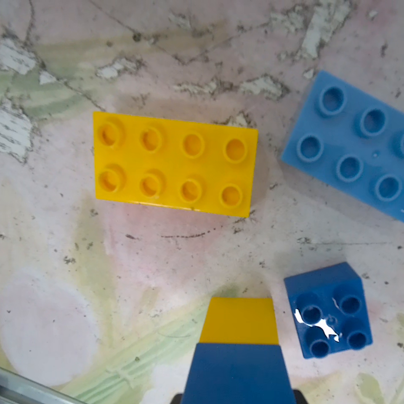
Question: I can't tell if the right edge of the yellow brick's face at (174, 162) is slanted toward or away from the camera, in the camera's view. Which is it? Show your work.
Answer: Normal (right, down, forward): [-0.16, 0.16, -0.97]
Result: toward

